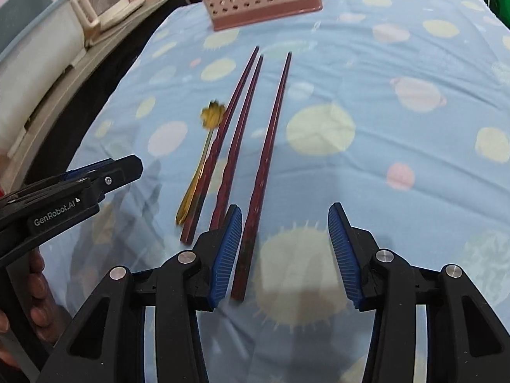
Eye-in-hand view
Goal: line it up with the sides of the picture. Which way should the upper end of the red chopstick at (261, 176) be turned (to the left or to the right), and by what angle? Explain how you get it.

Ends: upper (290, 52); lower (237, 300)
Result: Turn it 12° to the left.

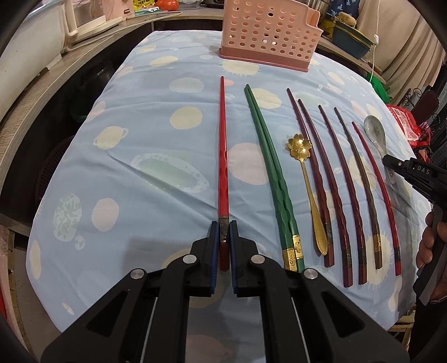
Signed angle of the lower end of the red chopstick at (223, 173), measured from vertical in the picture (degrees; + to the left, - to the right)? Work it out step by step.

Ends: lower (224, 271); upper (222, 76)
Result: -1

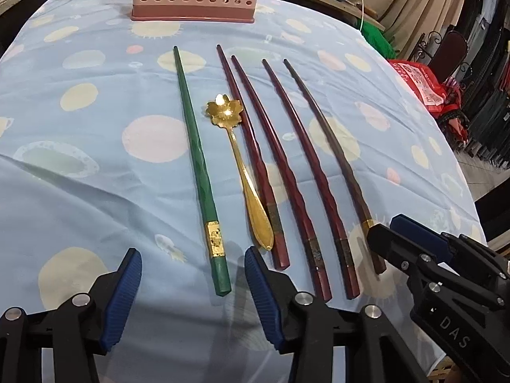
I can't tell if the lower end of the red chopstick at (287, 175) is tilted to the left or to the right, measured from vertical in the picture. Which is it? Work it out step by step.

Ends: lower (324, 301); upper (232, 55)
Result: To the right.

